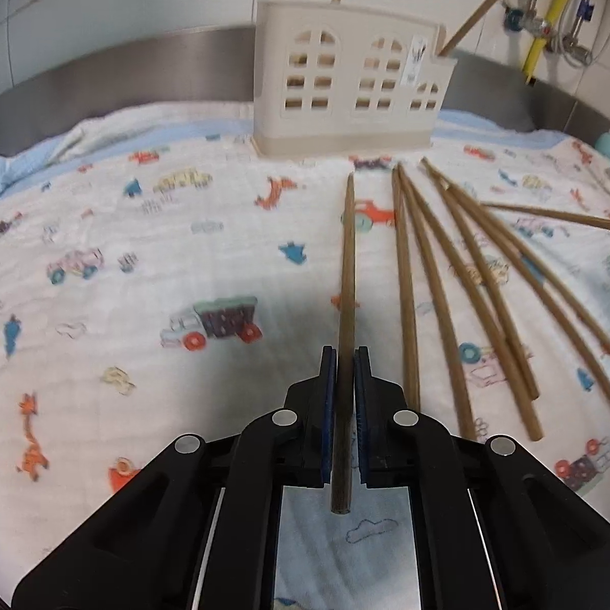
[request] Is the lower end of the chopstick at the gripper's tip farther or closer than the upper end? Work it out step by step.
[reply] Ends: lower (341, 513); upper (349, 173)
Axis, upper to lower (right, down, forward): (-0.11, 0.75, -0.65)
Result: closer
